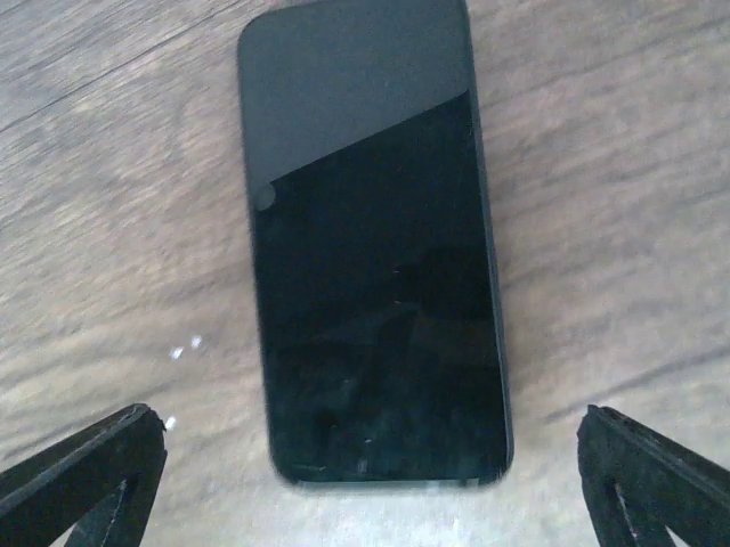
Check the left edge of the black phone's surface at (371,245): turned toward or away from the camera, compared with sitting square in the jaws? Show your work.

Normal (right, down, forward): x=-0.18, y=-0.01, z=-0.98
Line between the fingertips: x=1.00, y=0.00, z=-0.01
Result: Away.

